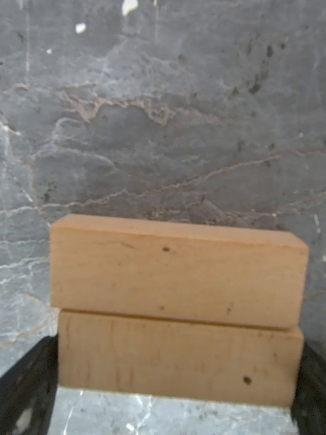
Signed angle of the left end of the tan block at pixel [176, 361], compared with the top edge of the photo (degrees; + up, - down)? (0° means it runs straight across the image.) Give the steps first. Ends: left [51, 347]; right [308, 375]
Result: 6
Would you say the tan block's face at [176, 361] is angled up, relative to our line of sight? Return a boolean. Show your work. Normal (right, down, forward): [-0.07, 0.19, -0.98]
Result: False
